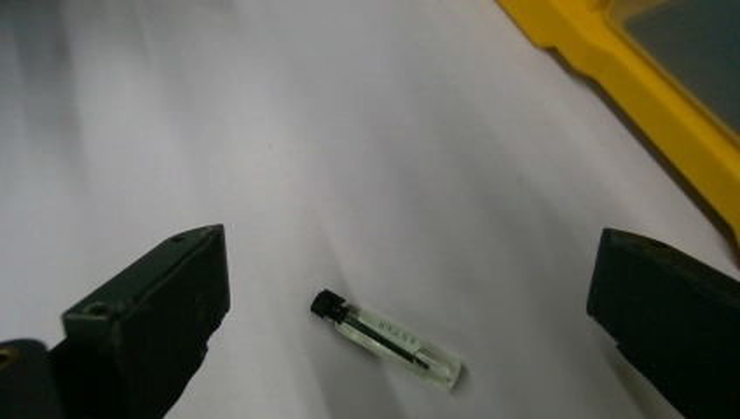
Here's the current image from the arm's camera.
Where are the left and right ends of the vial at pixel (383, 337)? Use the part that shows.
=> (315, 298) and (455, 379)
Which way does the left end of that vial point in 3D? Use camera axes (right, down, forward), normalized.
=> x=-0.87, y=-0.46, z=0.17
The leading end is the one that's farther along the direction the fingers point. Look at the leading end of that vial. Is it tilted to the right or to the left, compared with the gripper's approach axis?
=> left
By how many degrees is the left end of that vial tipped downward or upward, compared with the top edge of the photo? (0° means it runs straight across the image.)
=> up by 30°
